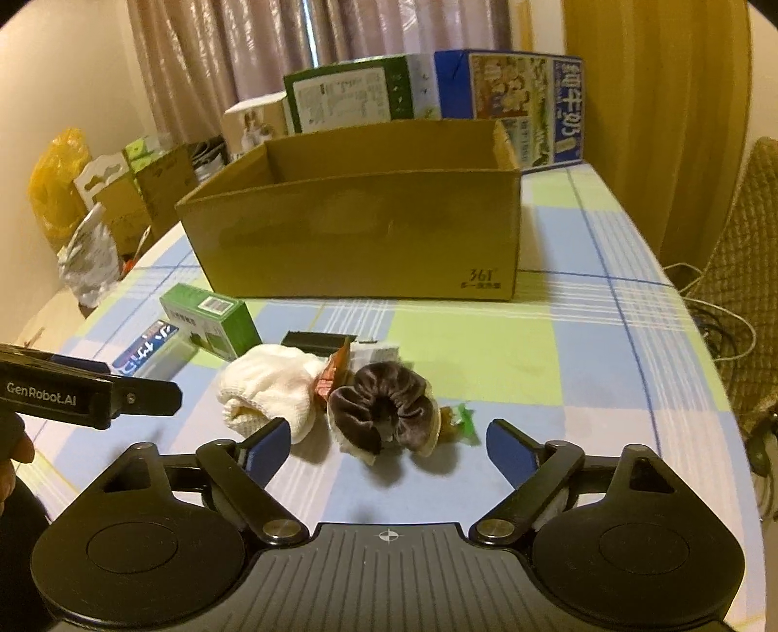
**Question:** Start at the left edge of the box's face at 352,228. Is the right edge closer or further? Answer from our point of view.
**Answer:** Closer.

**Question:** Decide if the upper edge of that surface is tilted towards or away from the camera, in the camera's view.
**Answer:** Towards.

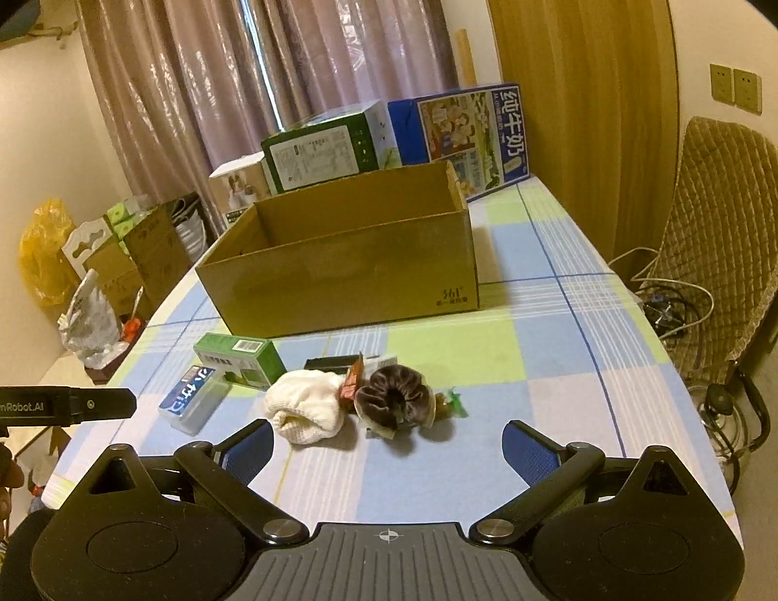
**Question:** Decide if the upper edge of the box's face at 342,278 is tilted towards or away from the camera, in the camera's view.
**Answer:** Towards.

